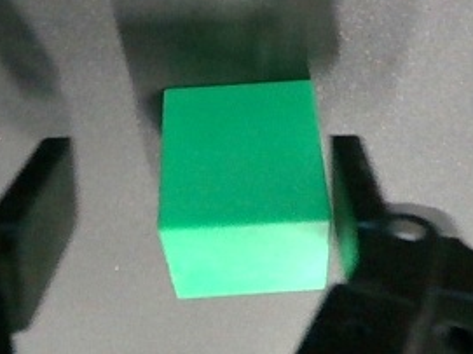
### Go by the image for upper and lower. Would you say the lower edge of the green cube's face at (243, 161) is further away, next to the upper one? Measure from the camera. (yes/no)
No

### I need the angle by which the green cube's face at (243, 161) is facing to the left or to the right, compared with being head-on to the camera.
2 degrees to the left

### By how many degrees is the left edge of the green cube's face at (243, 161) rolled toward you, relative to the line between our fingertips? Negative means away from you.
-1

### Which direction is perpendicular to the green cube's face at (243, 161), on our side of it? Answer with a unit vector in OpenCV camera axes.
[-0.04, -0.47, -0.88]

